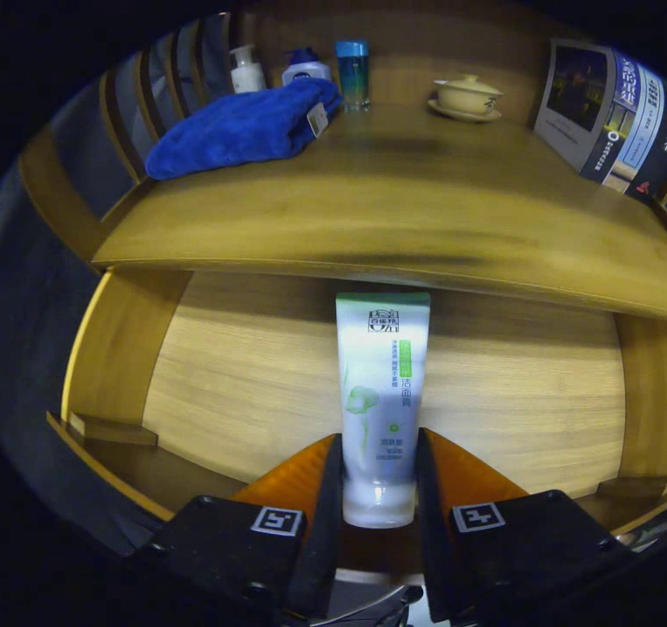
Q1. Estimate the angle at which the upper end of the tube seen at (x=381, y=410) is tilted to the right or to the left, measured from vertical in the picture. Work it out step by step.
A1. Ends: upper (x=391, y=291); lower (x=370, y=527)
Result: Right by 5°.

